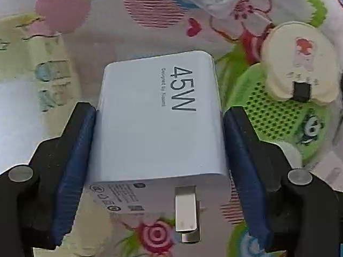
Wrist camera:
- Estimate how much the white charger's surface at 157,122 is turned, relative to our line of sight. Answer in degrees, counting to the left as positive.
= 11
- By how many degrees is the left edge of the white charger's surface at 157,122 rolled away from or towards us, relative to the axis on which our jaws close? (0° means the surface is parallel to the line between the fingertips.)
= 10 degrees away from us
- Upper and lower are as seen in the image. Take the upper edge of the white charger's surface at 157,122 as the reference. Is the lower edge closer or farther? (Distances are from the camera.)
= closer
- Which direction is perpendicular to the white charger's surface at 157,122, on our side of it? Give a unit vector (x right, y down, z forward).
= [-0.13, -0.52, -0.84]
